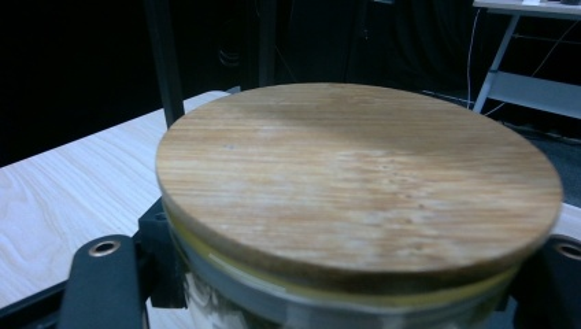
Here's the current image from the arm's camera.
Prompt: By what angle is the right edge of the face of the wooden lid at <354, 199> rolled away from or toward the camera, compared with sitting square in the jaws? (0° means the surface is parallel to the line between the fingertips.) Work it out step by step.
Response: Normal (right, down, forward): x=0.02, y=-0.83, z=-0.56
Line between the fingertips: x=1.00, y=0.01, z=0.01
Result: 1° away from the camera

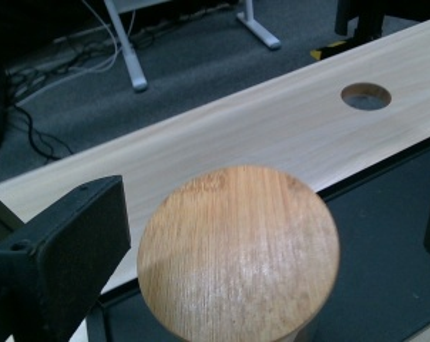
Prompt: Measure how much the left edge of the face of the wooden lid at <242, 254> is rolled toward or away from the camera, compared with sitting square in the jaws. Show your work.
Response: Normal (right, down, forward): x=-0.18, y=-0.66, z=-0.73
Line between the fingertips: x=0.99, y=0.00, z=-0.10
Result: 6° away from the camera

